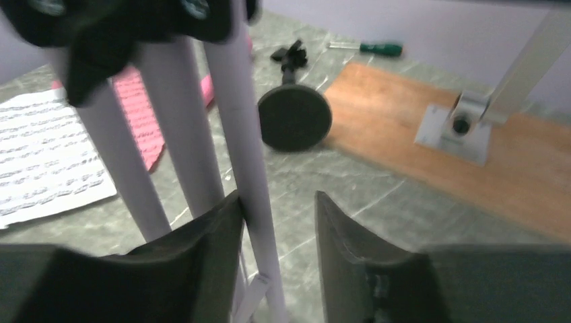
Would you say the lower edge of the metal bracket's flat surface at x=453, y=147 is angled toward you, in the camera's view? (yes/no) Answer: yes
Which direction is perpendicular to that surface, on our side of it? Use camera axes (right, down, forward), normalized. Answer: [-0.05, -0.62, -0.78]
